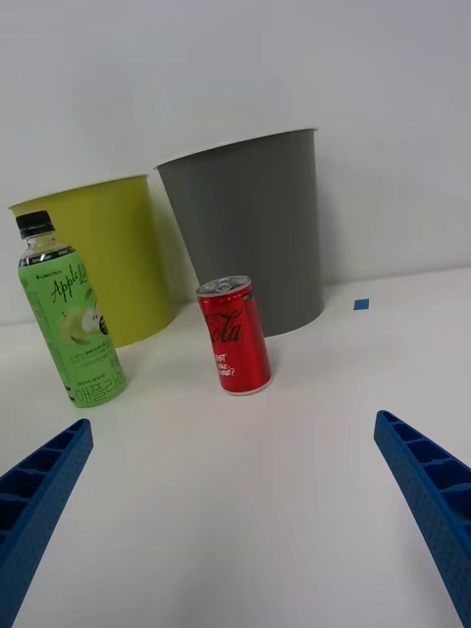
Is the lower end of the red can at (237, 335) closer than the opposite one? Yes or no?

No

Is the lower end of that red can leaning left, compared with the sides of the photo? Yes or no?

No

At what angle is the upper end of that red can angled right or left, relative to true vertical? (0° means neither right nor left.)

0 degrees

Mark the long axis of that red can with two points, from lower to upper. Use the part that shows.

(251, 393) and (222, 278)

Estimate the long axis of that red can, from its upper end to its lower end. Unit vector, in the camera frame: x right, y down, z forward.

(0.22, 0.91, 0.35)

